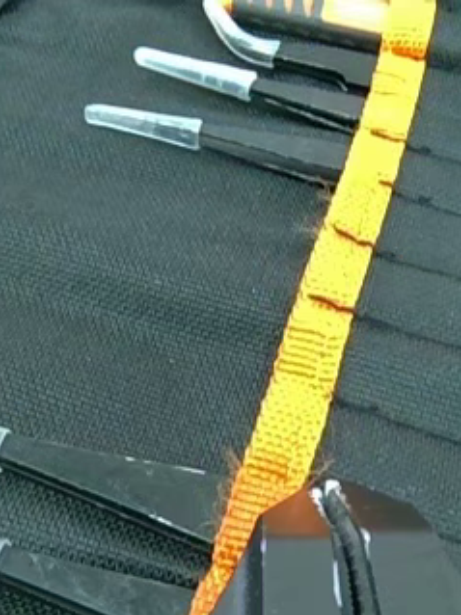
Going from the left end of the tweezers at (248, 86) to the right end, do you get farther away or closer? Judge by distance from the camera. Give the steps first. Ends: right (360, 116); left (133, 55)
Axis, left to right (right, down, forward): [0.92, 0.29, -0.26]
Result: closer
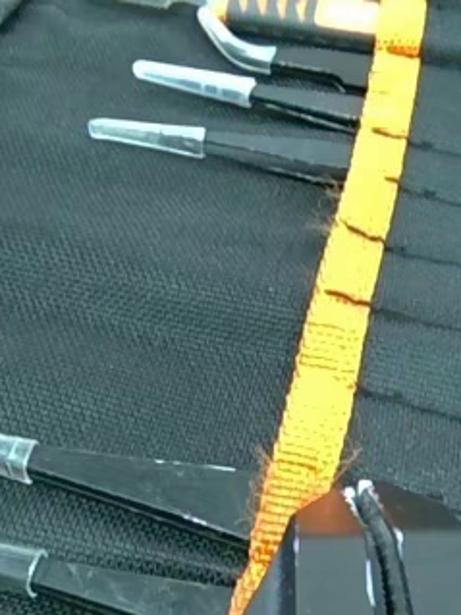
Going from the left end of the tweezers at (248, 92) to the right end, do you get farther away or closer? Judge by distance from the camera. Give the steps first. Ends: right (360, 115); left (133, 68)
Axis, left to right (right, down, forward): [0.95, 0.22, -0.22]
Result: closer
